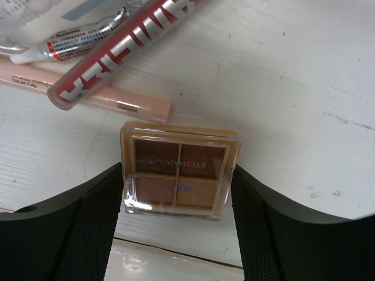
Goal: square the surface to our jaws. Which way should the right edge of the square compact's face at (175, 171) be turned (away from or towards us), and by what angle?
turn it 1° away from us
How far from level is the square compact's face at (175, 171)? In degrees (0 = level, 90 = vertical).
1°
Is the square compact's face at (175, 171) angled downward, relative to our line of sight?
yes
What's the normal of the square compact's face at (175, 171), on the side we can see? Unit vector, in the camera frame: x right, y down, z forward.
(-0.02, 0.53, -0.85)
